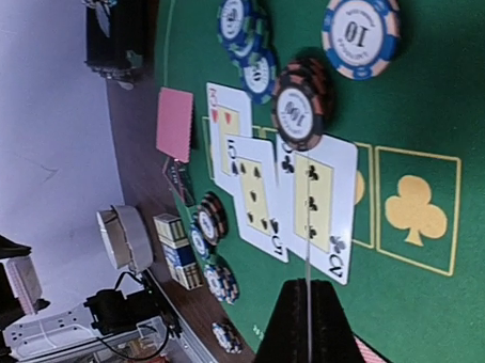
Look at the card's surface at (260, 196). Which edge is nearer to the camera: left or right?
Right

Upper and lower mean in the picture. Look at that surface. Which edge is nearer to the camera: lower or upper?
Upper

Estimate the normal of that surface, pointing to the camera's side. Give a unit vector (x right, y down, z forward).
[-0.85, 0.27, -0.46]

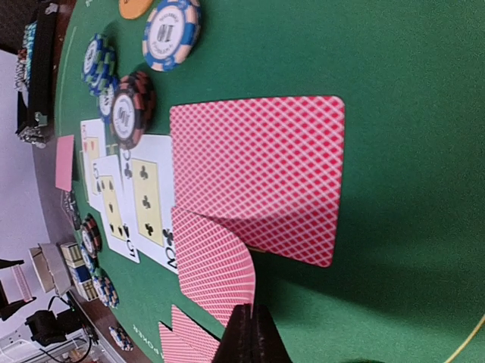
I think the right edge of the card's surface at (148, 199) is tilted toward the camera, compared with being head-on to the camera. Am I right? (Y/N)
Y

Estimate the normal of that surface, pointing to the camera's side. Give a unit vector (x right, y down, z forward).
[-0.60, 0.20, -0.78]

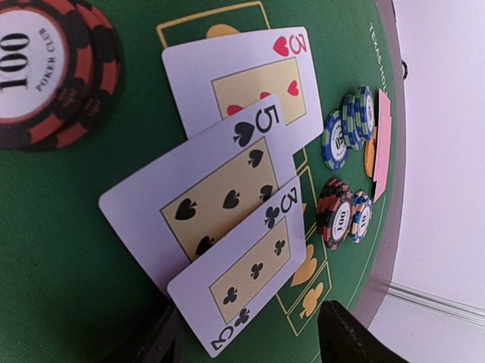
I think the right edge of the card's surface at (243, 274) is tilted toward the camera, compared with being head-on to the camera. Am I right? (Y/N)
N

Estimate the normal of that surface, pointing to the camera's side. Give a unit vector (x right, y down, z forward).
[0.70, 0.16, -0.69]

